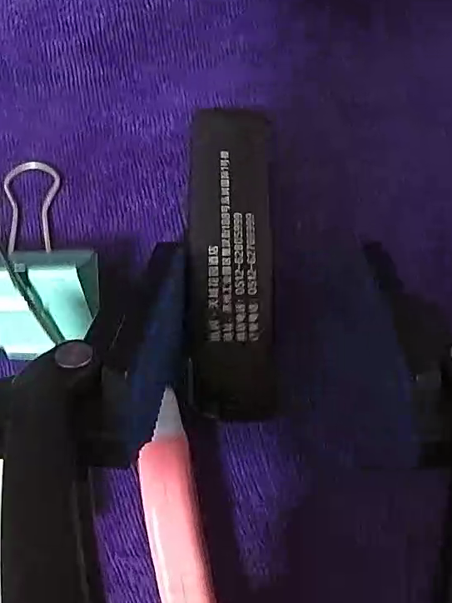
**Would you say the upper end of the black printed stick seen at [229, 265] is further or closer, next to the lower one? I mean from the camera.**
further

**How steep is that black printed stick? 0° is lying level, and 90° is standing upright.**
1°

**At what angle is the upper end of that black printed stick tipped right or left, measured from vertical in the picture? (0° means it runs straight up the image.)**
right by 1°

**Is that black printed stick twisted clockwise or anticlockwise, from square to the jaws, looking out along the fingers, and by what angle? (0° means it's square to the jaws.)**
0°

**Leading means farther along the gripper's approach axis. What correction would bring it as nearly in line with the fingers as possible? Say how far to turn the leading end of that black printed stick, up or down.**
turn it down by 50°

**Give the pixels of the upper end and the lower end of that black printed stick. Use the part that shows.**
[233, 108] and [228, 421]

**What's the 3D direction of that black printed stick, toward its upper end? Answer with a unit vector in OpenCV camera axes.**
(0.02, -1.00, 0.09)

